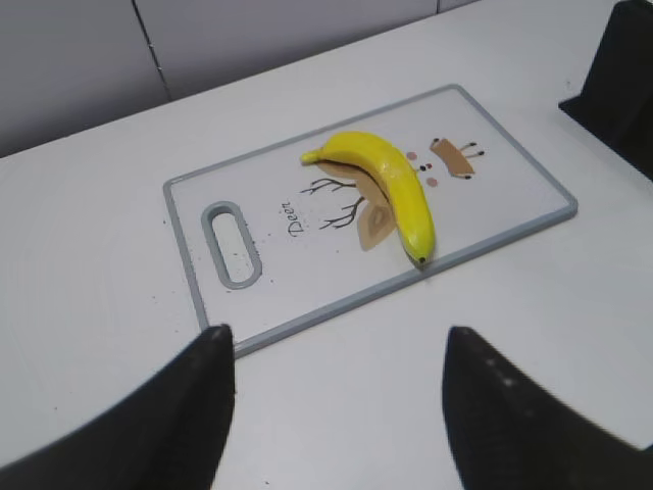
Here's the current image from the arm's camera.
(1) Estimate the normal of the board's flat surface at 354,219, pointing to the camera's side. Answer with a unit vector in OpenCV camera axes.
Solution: (-0.08, -0.59, -0.80)
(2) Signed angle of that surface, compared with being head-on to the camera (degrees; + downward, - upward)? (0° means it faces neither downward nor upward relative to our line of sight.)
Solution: -39
